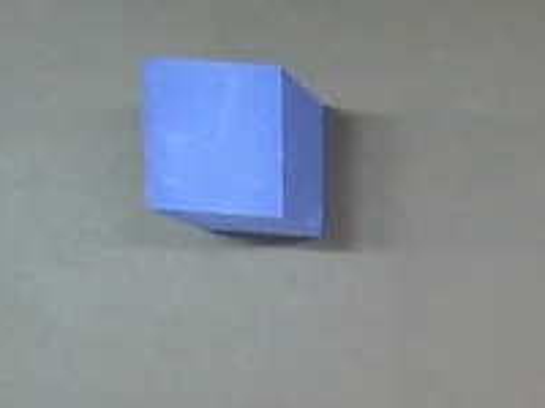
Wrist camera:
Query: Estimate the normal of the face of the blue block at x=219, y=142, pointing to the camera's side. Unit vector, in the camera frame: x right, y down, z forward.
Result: x=-0.29, y=-0.15, z=-0.95
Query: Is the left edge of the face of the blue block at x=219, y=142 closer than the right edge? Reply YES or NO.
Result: NO
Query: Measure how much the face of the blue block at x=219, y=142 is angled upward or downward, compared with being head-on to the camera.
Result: 11 deg up
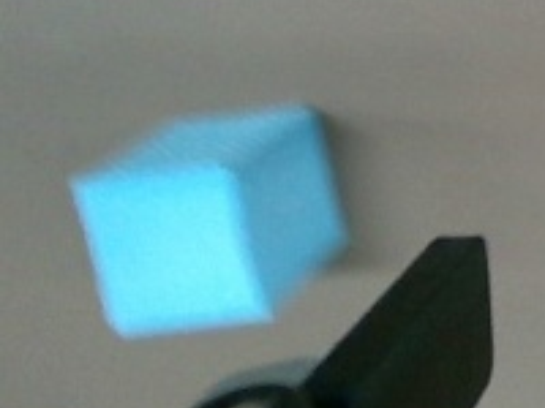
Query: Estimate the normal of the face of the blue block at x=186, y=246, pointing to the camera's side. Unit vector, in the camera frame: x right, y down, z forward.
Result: x=-0.44, y=0.37, z=-0.82
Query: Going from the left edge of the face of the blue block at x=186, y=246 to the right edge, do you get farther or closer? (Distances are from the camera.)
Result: Closer
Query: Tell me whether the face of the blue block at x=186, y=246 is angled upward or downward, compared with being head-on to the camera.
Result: Down
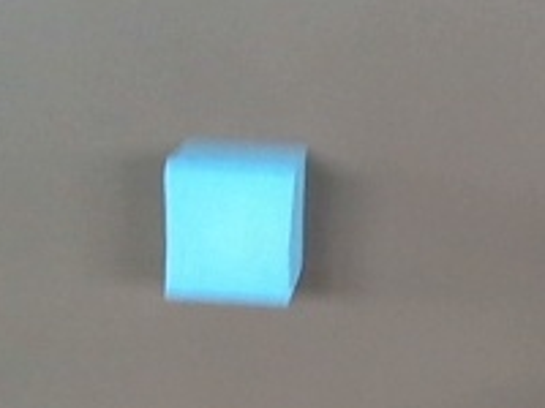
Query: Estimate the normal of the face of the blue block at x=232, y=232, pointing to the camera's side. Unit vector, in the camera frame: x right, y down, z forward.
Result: x=-0.11, y=0.20, z=-0.97
